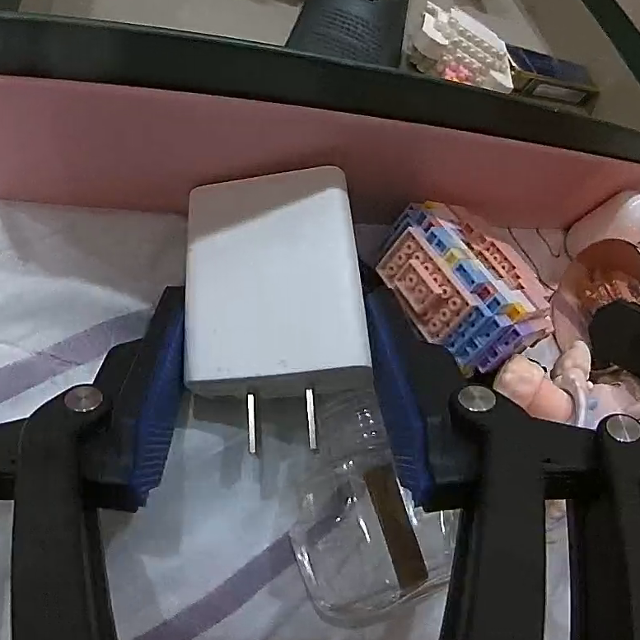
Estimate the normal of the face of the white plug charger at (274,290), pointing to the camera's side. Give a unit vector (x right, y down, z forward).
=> x=-0.15, y=-0.30, z=-0.94
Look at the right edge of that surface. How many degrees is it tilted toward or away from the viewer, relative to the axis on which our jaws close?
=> 14° toward the viewer
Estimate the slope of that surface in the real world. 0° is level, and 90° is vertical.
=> 32°
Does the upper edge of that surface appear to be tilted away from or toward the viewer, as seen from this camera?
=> away from the viewer
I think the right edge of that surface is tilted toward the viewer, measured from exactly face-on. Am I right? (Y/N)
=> Y
